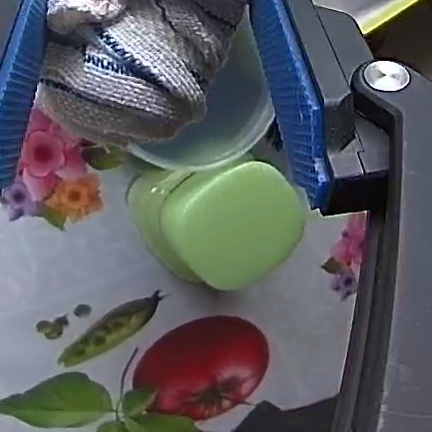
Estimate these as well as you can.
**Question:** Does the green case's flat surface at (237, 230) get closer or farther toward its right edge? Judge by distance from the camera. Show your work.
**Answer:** Normal (right, down, forward): [0.40, 0.22, -0.89]
Result: Farther.

